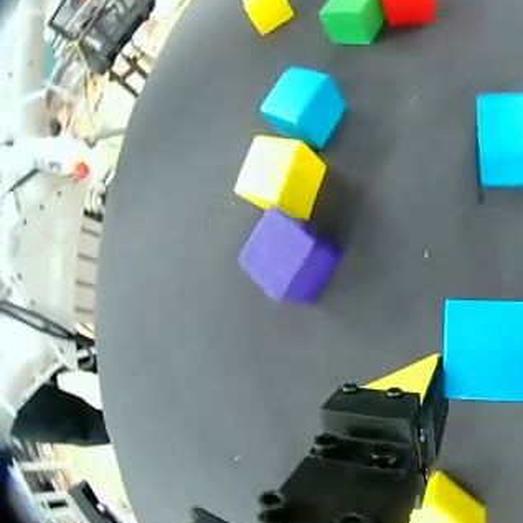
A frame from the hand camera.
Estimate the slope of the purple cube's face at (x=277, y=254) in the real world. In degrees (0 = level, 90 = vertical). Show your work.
Normal (right, down, forward): [-0.58, -0.16, -0.80]
Up: [-0.60, -0.17, -0.79]
Result: 2 degrees.

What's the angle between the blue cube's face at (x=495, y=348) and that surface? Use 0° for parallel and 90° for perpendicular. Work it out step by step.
Normal (right, down, forward): [-0.67, -0.12, -0.74]
Other normal: [-0.58, -0.16, -0.80]
Result: 7 degrees.

